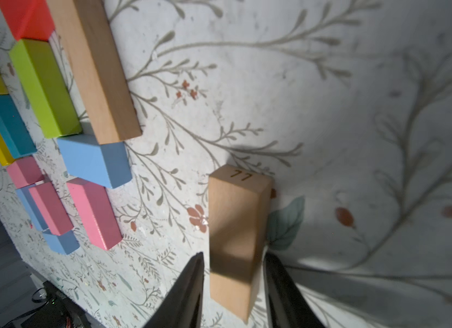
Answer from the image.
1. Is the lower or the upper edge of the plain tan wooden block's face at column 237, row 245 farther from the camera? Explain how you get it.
Normal (right, down, forward): x=-0.49, y=0.32, z=-0.81
Result: The lower edge.
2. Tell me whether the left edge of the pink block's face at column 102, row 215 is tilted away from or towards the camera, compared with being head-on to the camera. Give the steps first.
Normal (right, down, forward): x=0.85, y=0.04, z=-0.52
Result: Towards the camera.
